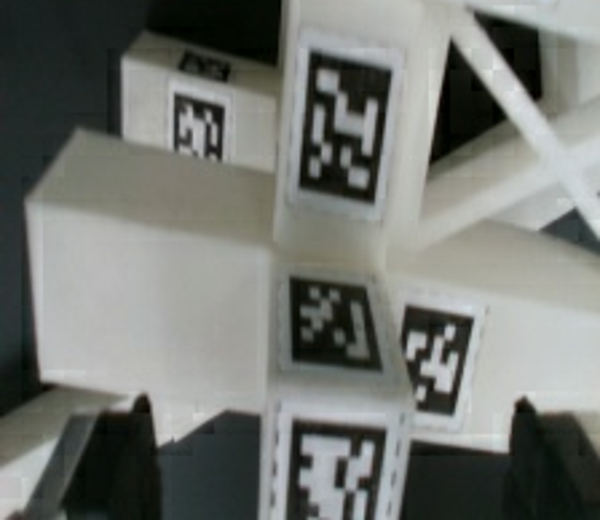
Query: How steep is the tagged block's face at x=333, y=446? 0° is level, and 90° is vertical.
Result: 4°
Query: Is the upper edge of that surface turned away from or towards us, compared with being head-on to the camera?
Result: Towards us
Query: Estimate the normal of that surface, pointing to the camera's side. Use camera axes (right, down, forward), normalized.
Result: [0.06, 0.41, -0.91]
